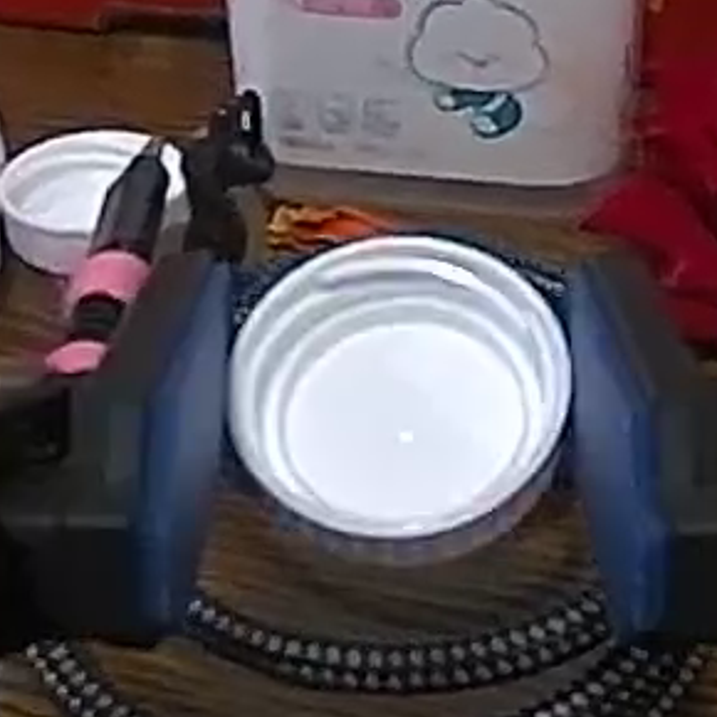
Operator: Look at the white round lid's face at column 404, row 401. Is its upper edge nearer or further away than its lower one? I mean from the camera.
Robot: Further away
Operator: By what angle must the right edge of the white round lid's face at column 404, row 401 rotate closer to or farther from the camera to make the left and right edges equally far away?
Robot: Turn it 3 degrees closer to the camera
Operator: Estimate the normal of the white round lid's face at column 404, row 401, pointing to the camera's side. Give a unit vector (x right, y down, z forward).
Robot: x=0.03, y=-0.34, z=-0.94
